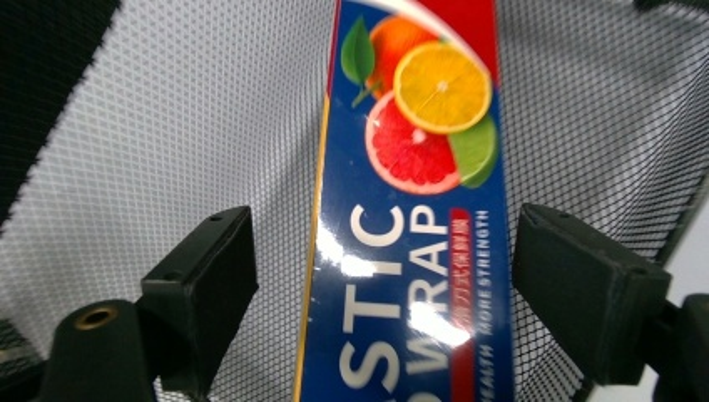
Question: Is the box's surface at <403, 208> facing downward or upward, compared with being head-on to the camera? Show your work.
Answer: Normal (right, down, forward): x=-0.08, y=-0.25, z=-0.96
Result: upward

